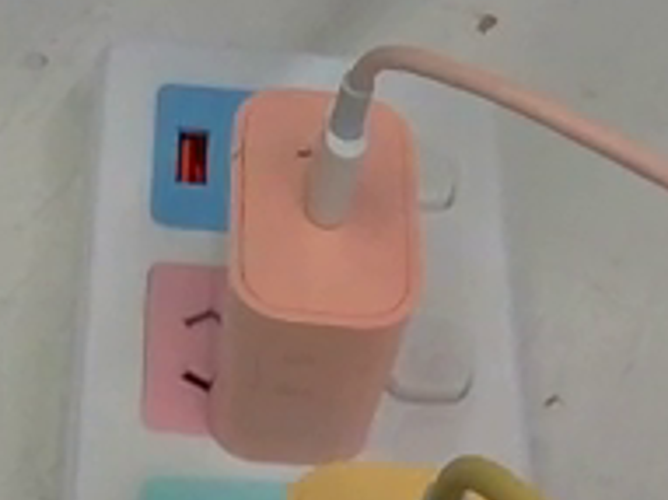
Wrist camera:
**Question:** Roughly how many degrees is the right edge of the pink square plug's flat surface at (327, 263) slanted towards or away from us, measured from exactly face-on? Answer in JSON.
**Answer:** {"direction": "away", "degrees": 9}

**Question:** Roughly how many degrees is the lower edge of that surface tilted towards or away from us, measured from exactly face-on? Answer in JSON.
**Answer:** {"direction": "towards", "degrees": 36}

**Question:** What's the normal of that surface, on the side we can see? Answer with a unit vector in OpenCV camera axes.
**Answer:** [0.13, -0.58, -0.80]

